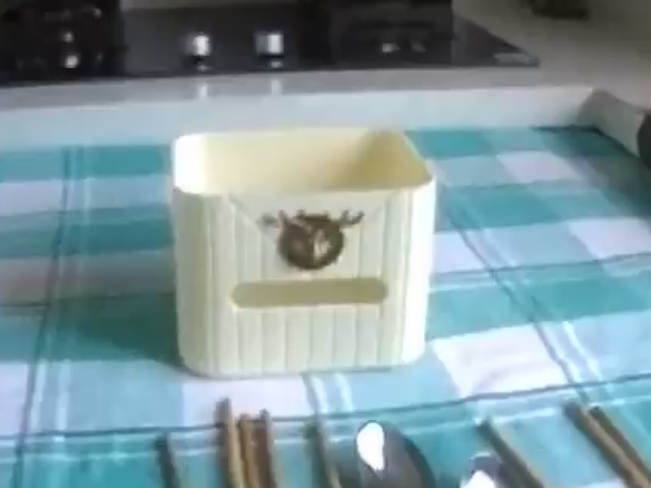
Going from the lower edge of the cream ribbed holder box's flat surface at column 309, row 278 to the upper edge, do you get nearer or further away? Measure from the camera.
nearer

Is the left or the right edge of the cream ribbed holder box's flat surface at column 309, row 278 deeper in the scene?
the right edge

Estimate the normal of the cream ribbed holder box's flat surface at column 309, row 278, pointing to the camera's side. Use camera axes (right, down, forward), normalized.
(0.15, 0.42, -0.90)

